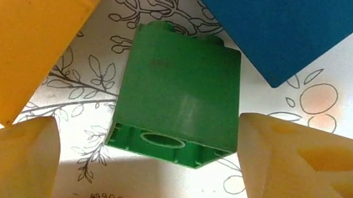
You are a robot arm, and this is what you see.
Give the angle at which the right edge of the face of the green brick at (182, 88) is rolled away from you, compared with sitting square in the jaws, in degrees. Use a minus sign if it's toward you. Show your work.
Normal (right, down, forward): x=0.29, y=-0.31, z=-0.91
Line between the fingertips: x=1.00, y=-0.03, z=0.09
Result: 13
